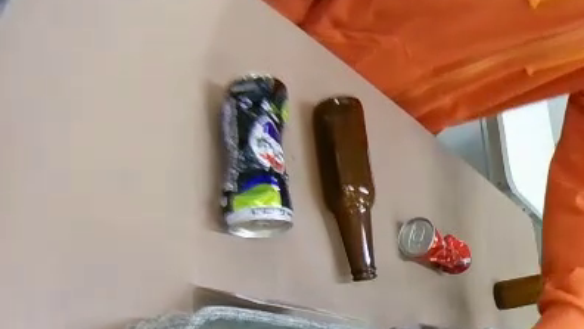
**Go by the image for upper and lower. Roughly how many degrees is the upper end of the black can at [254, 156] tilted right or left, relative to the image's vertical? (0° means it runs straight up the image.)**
0°

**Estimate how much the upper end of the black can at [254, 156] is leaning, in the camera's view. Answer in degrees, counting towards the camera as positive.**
-22

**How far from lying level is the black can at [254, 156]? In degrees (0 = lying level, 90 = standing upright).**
2°

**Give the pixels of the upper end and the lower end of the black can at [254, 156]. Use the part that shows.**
[255, 75] and [255, 237]

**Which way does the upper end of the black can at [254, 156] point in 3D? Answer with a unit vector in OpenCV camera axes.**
[-0.04, -0.94, 0.35]

